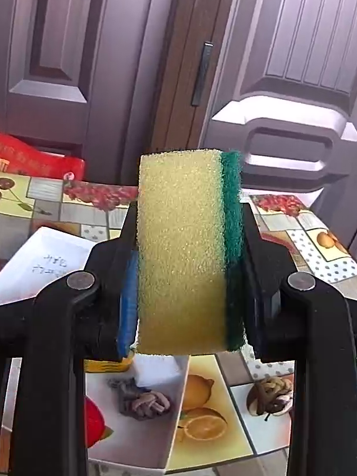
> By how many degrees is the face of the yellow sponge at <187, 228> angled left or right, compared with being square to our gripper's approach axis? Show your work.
Normal (right, down, forward): x=0.03, y=-0.14, z=-0.99
Fingers: x=0.01, y=-0.54, z=0.84
Result: 3 deg right.
